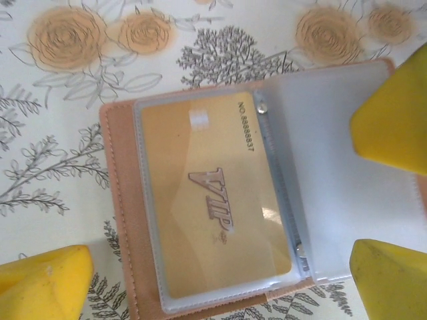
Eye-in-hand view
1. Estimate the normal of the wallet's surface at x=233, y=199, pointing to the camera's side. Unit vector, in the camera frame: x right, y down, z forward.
x=0.03, y=-0.19, z=-0.98
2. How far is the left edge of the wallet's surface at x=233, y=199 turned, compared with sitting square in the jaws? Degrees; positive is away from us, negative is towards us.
-3
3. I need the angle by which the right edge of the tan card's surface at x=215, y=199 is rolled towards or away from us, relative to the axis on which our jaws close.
5 degrees away from us
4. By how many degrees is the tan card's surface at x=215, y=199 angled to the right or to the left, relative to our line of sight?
4 degrees to the right
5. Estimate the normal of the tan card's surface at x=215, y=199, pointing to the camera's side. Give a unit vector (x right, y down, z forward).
x=0.05, y=-0.20, z=-0.98
